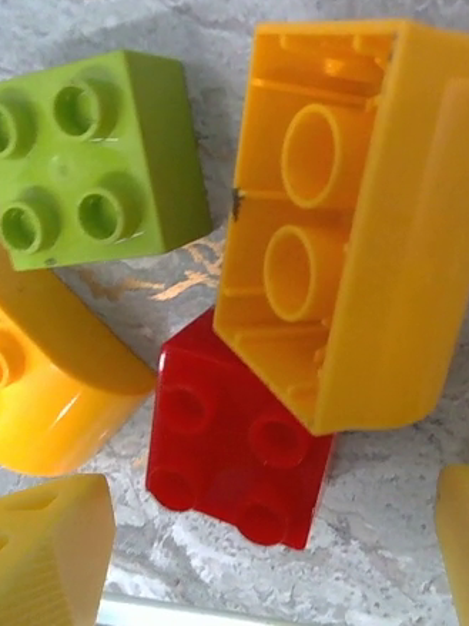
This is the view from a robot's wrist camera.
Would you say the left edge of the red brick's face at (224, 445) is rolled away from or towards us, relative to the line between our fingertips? Away from us
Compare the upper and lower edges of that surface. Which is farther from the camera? The lower edge
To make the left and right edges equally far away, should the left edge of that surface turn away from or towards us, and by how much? Turn it 26 deg towards us
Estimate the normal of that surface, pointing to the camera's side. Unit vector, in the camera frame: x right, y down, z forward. [-0.37, 0.26, -0.89]
